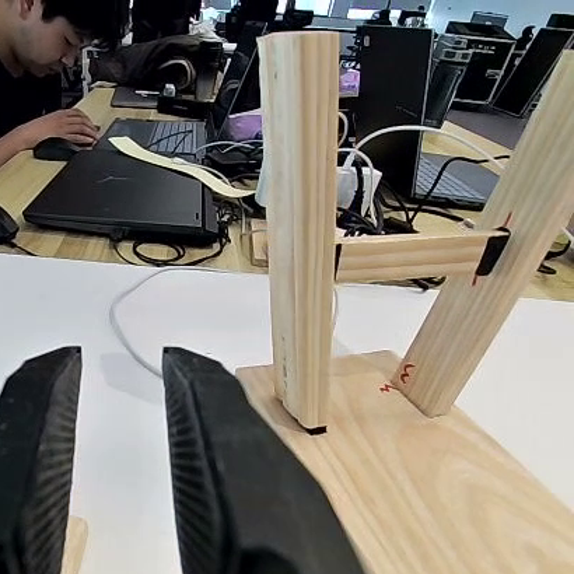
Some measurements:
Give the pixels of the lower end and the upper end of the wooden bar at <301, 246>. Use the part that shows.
<301, 430> and <299, 26>
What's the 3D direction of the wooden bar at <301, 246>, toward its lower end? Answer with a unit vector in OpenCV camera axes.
x=0.04, y=0.92, z=0.39
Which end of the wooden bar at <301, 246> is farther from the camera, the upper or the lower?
Lower.
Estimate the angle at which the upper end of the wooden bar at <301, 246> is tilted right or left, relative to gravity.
Left by 16 deg.
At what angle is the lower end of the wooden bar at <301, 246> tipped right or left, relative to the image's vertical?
0 deg.
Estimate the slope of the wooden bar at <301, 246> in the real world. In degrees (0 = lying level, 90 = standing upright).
74 deg.
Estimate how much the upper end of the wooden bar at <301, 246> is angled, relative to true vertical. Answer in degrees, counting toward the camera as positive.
-4
